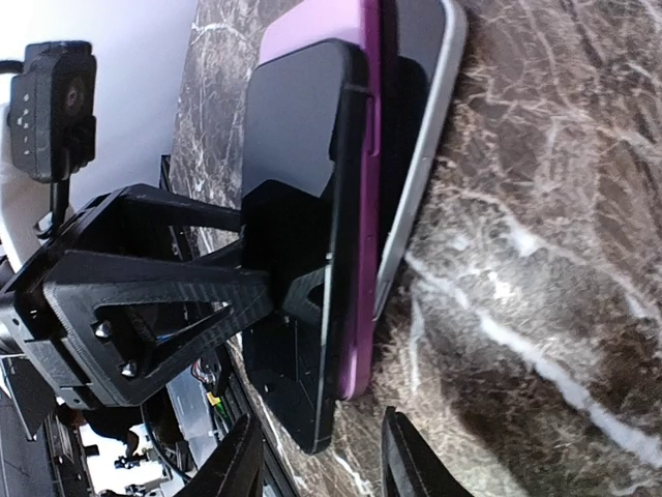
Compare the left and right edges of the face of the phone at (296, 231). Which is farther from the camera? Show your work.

Normal (right, down, forward): (-0.81, 0.11, -0.58)
Result: Left.

